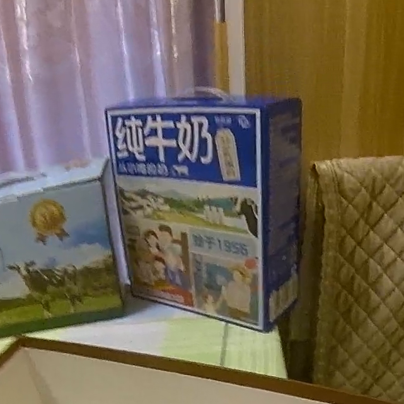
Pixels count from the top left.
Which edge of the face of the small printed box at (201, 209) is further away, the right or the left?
The left edge

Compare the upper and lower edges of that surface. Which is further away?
The lower edge

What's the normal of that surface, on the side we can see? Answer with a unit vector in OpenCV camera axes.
(-0.56, 0.28, -0.78)

